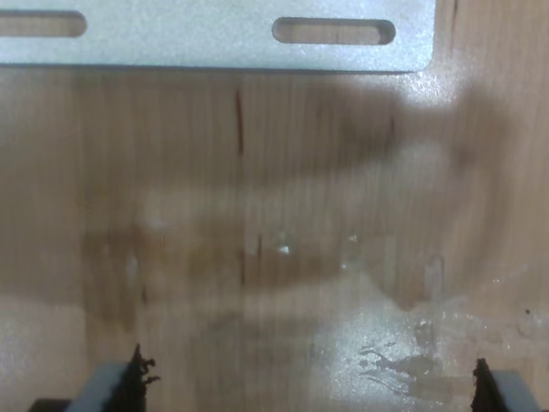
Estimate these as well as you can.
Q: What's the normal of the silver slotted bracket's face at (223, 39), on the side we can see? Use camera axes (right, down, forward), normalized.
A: (0.05, 0.25, -0.97)
